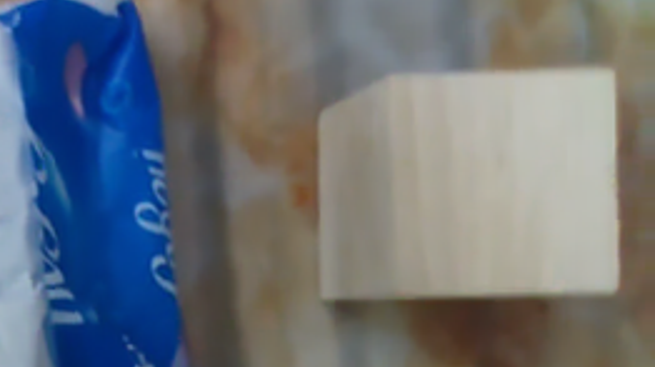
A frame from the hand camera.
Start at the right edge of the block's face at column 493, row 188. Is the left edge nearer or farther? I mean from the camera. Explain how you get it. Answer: Normal (right, down, forward): (0.31, -0.14, -0.94)
Result: nearer
